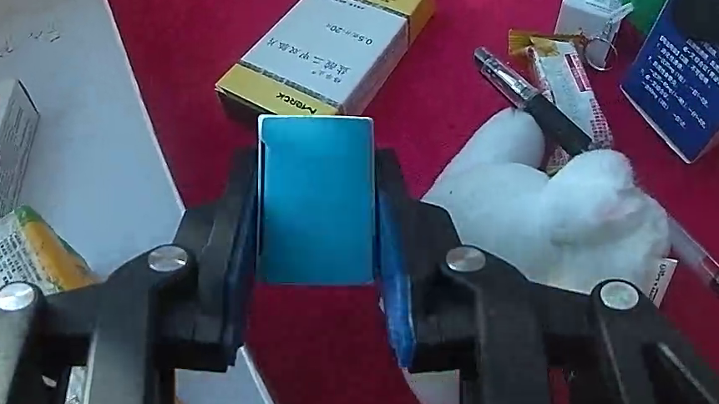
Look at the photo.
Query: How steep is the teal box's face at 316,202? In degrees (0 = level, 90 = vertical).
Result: 35 degrees
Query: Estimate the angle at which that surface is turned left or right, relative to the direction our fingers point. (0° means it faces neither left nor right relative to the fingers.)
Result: 1 degree left
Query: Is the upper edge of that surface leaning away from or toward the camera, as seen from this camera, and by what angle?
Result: 5 degrees toward the camera
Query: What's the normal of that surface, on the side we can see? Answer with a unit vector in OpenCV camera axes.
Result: [0.09, 0.09, -0.99]
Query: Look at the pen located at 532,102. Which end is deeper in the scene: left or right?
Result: the left end
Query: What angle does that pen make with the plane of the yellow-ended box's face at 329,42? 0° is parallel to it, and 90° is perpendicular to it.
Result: 2 degrees
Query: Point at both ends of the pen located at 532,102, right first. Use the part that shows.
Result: 589,154 and 473,52
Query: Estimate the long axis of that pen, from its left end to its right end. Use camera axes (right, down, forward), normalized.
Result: [0.54, 0.72, -0.43]
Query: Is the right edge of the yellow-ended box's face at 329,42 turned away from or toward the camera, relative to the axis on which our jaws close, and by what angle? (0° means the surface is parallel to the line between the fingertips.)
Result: 5 degrees toward the camera
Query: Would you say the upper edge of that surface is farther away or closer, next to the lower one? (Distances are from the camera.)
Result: farther away
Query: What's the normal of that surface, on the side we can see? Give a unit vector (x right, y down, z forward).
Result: [-0.01, -0.48, -0.88]
